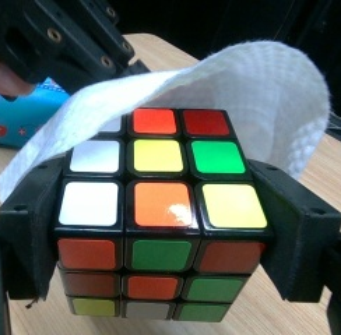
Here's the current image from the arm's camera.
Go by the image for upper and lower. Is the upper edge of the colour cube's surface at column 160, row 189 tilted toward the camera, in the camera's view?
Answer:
no
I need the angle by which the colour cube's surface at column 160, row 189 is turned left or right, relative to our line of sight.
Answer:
right by 7 degrees
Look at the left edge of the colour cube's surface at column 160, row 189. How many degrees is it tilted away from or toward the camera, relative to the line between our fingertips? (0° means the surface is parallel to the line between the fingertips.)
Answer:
0 degrees
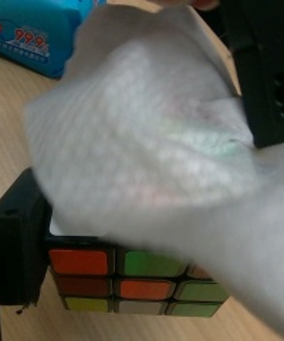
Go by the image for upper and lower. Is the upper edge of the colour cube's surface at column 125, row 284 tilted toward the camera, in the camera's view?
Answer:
yes
